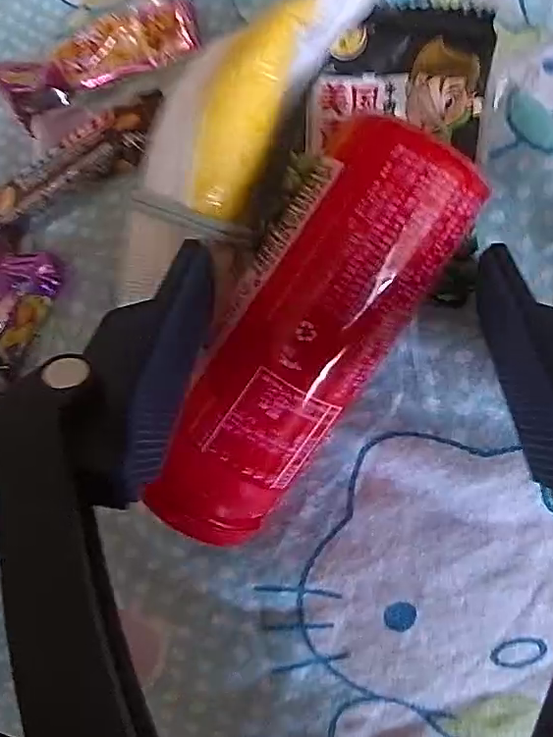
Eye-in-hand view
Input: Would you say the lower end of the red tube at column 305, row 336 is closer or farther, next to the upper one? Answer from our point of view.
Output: farther
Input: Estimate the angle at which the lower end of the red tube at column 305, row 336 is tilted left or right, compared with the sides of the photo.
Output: 30 deg left
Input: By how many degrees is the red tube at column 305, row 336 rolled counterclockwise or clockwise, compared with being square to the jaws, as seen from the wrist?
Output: 32 deg clockwise
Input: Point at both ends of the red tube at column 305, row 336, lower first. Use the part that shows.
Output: column 185, row 535 and column 419, row 130
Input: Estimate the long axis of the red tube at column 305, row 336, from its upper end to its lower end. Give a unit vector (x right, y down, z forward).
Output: (-0.48, 0.85, 0.22)
